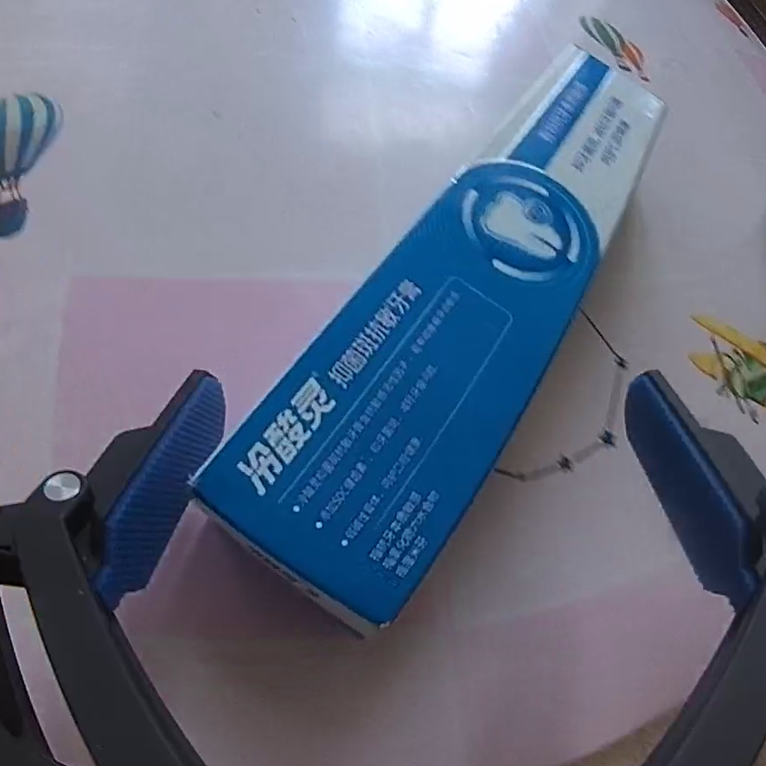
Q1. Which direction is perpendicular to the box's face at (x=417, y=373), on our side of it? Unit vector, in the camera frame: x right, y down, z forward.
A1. (0.20, -0.34, -0.92)

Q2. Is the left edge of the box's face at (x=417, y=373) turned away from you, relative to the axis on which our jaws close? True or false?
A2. False.

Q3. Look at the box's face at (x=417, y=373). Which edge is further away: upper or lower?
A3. Upper.

